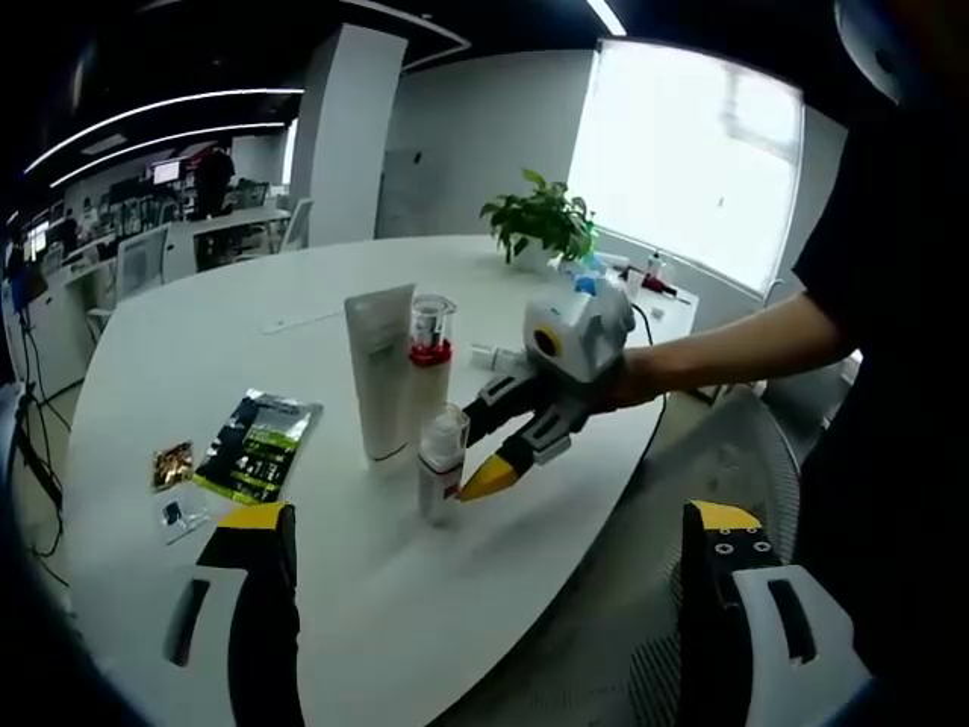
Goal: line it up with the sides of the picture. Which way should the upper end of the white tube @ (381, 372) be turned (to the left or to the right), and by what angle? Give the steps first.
Ends: upper (380, 285); lower (387, 460)
Result: Turn it right by 2 deg.
